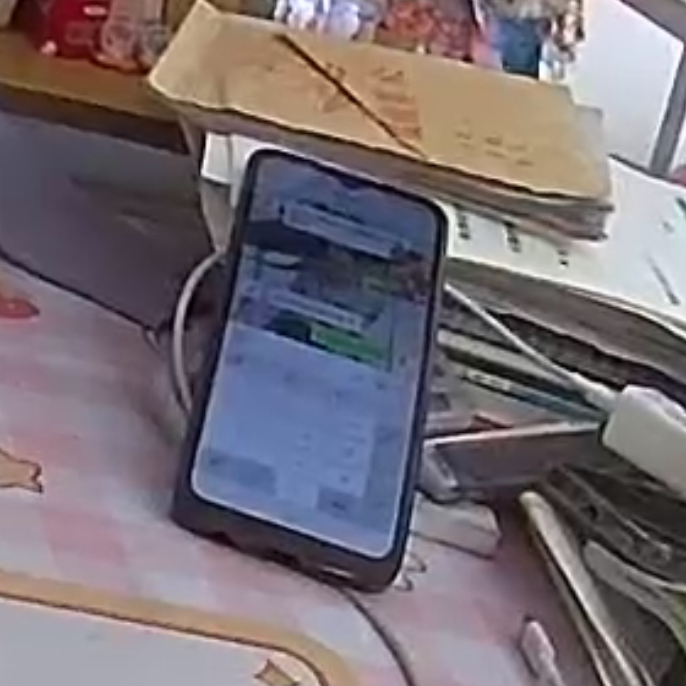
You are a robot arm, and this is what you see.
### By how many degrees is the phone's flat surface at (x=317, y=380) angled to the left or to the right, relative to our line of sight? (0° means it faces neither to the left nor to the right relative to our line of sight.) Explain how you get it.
Normal (right, down, forward): (0.25, -0.61, -0.75)
Result: 17 degrees to the right

